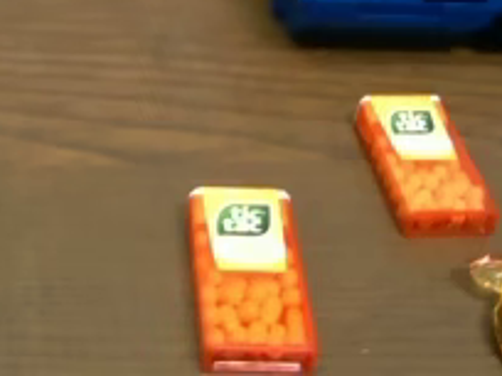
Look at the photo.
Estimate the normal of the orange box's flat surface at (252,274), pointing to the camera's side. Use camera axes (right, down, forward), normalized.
(0.13, -0.64, -0.76)

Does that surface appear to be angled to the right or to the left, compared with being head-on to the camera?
right

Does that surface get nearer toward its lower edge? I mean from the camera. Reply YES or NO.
YES

